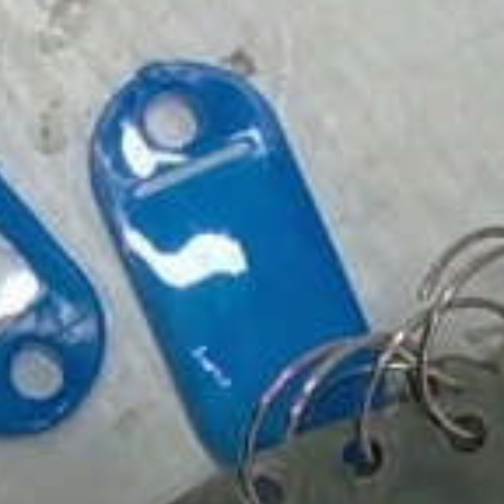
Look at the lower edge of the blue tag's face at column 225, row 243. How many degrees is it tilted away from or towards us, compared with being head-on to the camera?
8 degrees towards
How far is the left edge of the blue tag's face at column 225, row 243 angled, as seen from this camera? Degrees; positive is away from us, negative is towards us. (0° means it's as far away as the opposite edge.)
-5
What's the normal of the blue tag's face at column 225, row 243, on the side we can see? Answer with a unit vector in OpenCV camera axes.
[0.09, -0.13, -0.99]
